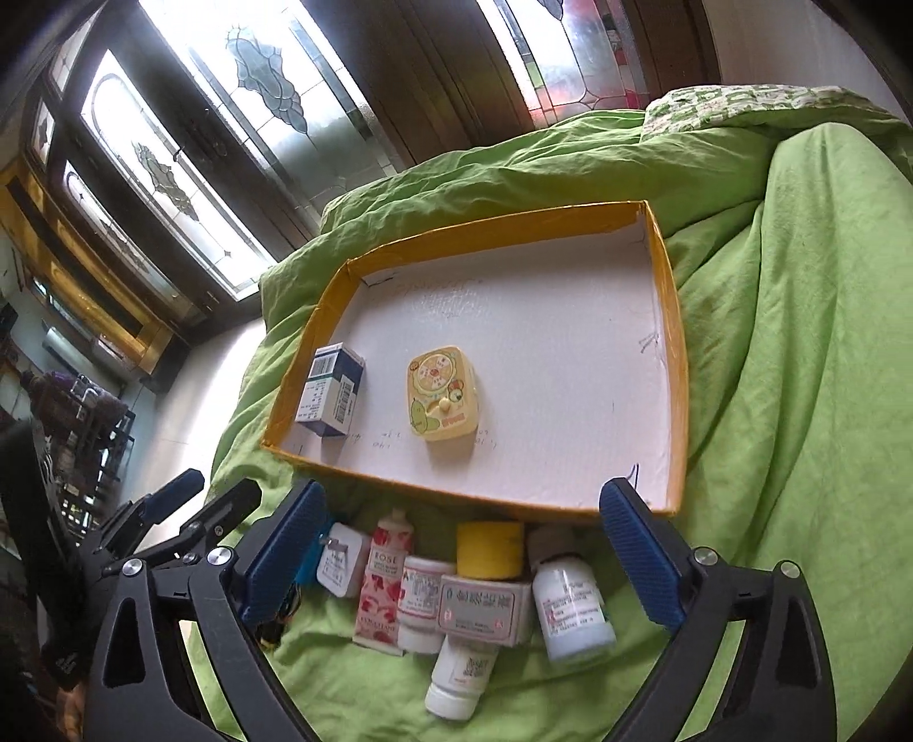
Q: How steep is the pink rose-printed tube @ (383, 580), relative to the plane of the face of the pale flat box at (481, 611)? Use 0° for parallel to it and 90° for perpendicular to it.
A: 6 degrees.
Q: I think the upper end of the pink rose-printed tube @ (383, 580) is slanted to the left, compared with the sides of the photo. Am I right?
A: No.
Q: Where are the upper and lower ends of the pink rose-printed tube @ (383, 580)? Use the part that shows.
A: (396, 510) and (372, 650)
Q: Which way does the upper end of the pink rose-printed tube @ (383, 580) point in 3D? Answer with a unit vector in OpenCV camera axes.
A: (0.18, -0.93, 0.33)
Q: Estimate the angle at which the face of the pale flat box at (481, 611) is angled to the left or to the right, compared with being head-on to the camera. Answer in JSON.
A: {"direction": "left", "degrees": 22}
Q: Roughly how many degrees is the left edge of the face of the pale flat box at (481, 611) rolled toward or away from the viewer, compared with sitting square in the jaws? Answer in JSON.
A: {"direction": "away", "degrees": 26}
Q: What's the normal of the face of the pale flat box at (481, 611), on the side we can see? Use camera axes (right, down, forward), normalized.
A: (-0.44, -0.46, -0.77)
